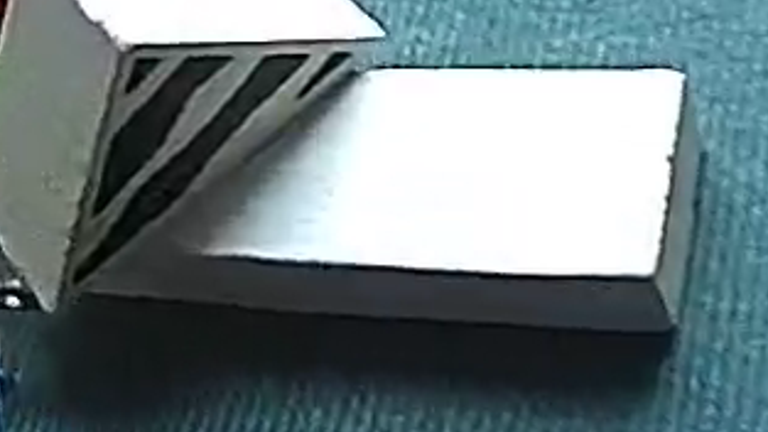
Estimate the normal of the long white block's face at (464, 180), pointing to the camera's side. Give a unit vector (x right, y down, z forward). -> x=-0.32, y=-0.51, z=-0.80
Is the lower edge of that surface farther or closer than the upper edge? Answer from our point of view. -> Closer
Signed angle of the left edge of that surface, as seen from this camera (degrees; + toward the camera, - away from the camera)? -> -19
